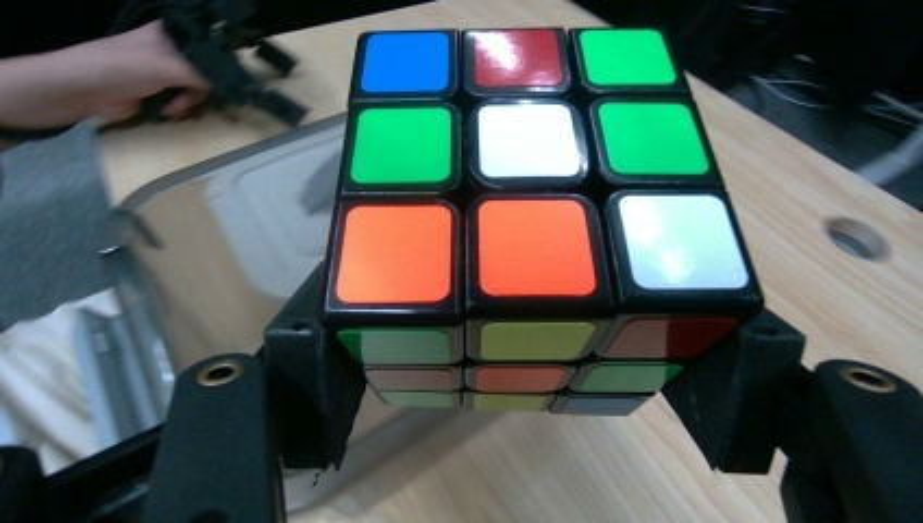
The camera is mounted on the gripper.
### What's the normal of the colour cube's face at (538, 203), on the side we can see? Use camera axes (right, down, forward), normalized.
(-0.03, -0.44, -0.90)

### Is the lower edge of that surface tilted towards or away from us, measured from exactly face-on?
Towards us

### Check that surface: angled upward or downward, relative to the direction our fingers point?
Upward

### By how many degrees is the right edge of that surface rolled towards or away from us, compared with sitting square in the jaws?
Towards us by 2 deg

